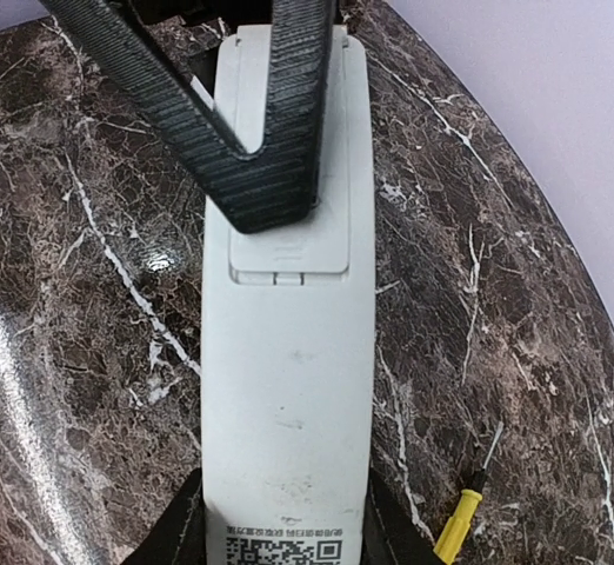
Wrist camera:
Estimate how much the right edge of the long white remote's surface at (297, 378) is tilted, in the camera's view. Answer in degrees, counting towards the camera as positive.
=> -2
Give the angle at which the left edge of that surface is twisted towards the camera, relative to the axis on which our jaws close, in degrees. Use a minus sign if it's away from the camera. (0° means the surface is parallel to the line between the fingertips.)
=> 0
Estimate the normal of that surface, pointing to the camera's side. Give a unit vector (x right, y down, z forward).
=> x=0.06, y=-0.11, z=-0.99
